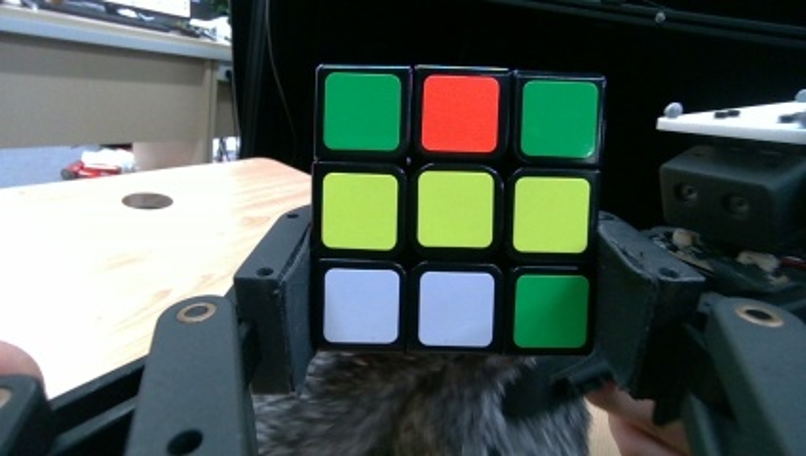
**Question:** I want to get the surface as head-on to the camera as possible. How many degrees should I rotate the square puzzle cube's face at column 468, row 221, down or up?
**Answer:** Turn it up by 4°

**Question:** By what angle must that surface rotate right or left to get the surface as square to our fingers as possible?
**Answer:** Turn it right by 2°

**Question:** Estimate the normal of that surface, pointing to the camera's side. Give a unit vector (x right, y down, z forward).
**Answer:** x=-0.04, y=0.09, z=-0.99

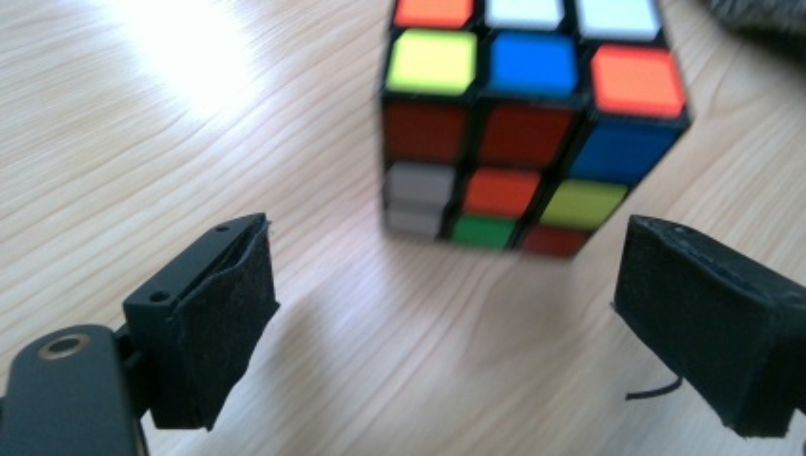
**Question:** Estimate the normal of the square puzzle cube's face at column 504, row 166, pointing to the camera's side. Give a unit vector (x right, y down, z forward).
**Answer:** x=-0.15, y=0.86, z=-0.49

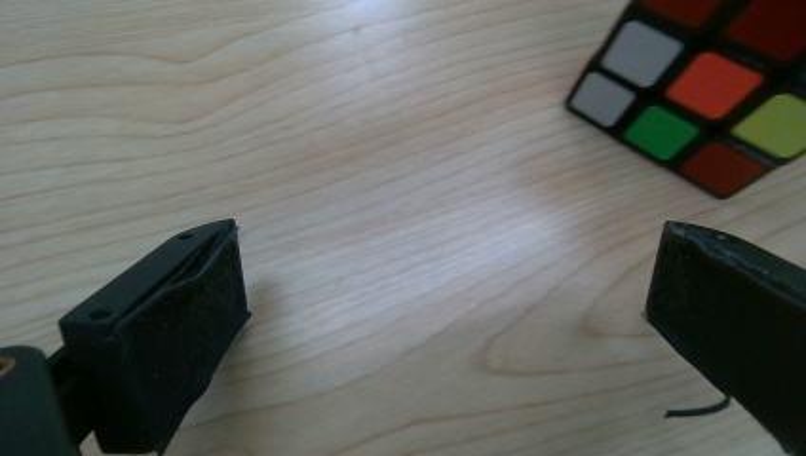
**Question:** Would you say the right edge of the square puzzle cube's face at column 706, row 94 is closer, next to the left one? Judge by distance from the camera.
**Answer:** Yes

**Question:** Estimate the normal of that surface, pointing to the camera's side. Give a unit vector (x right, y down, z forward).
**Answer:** x=-0.60, y=0.69, z=-0.41

